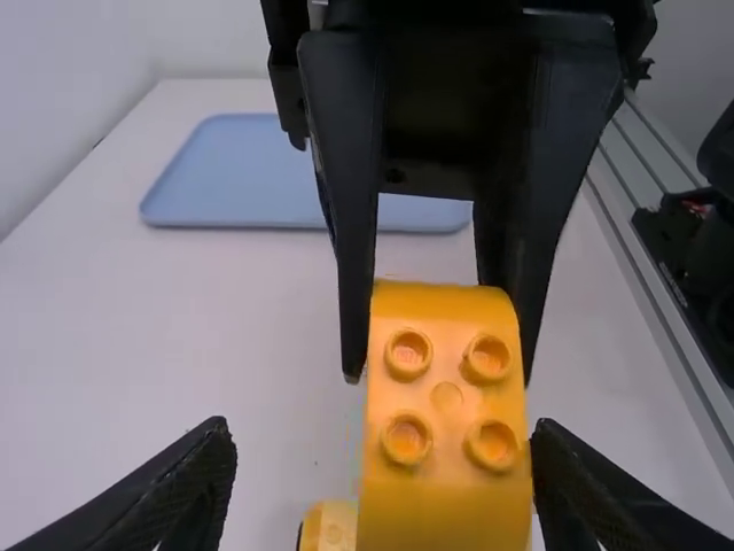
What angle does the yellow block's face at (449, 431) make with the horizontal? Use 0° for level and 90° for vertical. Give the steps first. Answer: Normal (right, down, forward): [0.03, -0.38, -0.92]
Up: [-0.03, -0.71, -0.70]
Result: 23 degrees
